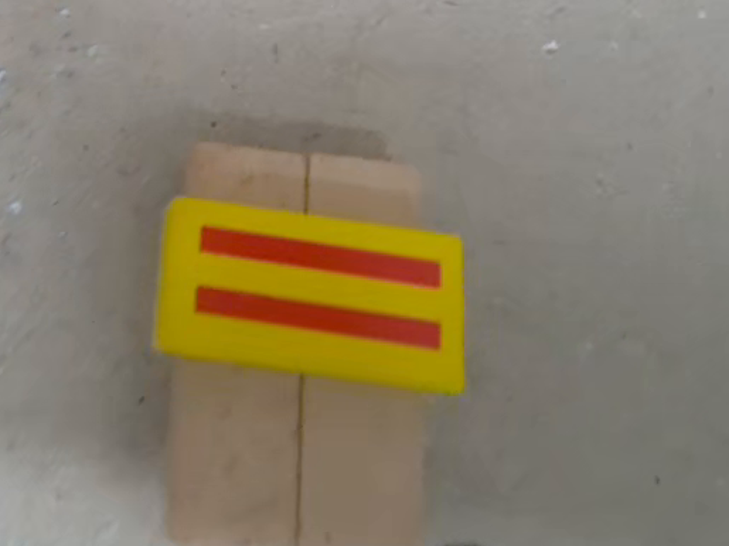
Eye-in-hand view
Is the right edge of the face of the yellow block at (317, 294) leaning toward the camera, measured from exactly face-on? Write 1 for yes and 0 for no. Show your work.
Normal (right, down, forward): (0.33, -0.12, -0.94)
Result: 0
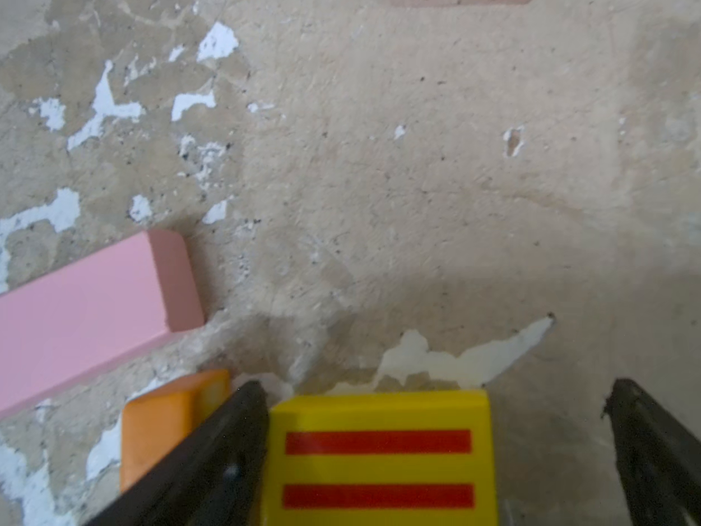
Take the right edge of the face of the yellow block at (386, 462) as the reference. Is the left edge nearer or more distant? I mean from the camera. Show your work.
Normal (right, down, forward): (-0.30, -0.03, -0.95)
Result: more distant
